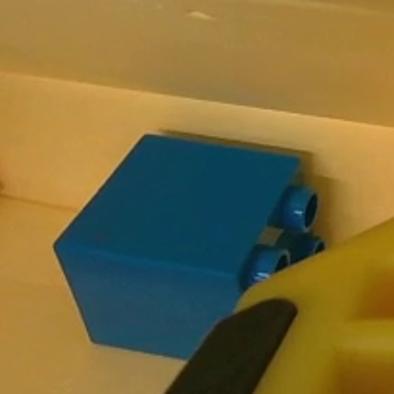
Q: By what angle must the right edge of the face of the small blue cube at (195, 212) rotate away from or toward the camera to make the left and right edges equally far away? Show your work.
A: Normal (right, down, forward): x=-0.21, y=-0.57, z=-0.80
Result: Turn it away from the camera by 15 degrees
